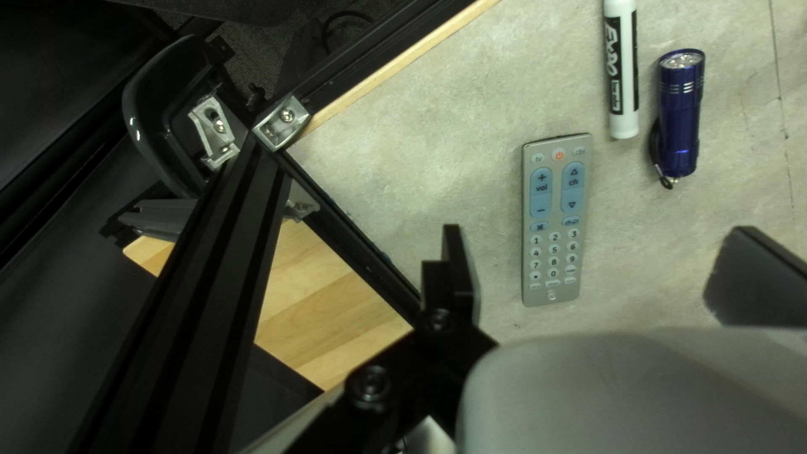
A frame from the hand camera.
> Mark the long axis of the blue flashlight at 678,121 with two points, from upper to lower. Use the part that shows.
688,48 and 669,188
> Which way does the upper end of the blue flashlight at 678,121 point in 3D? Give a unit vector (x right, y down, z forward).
[-0.27, -0.73, -0.63]
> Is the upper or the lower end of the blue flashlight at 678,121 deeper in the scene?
the lower end
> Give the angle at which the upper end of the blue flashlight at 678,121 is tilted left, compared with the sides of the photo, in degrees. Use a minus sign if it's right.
-8
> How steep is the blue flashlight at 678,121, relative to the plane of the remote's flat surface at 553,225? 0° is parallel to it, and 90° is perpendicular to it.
7 degrees
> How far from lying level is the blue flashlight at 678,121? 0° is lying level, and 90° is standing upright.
2 degrees
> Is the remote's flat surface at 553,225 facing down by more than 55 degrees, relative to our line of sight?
no
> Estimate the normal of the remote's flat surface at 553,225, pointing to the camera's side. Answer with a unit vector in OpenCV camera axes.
[0.06, 0.54, -0.84]
